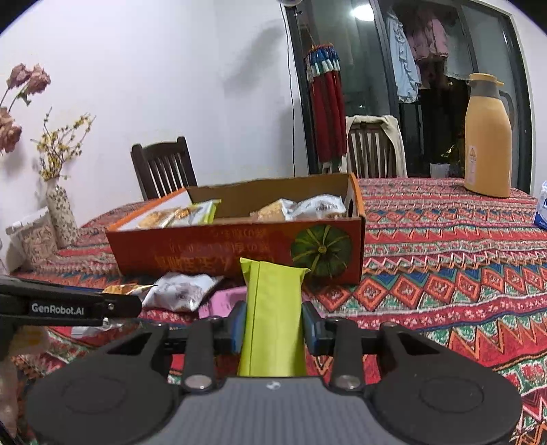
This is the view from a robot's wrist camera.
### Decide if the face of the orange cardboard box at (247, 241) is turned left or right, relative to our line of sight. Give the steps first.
Normal (right, down, forward): (-0.23, 0.40, -0.89)
Result: left

